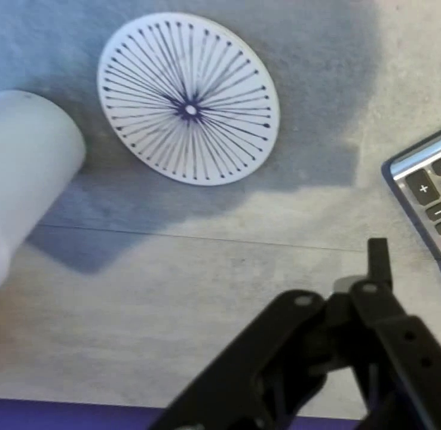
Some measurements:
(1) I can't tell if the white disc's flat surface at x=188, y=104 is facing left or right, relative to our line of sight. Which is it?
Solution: left
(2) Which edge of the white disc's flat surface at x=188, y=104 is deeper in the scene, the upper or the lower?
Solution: lower
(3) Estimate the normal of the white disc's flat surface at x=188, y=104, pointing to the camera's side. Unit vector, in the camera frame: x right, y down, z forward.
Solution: x=-0.26, y=0.55, z=-0.79
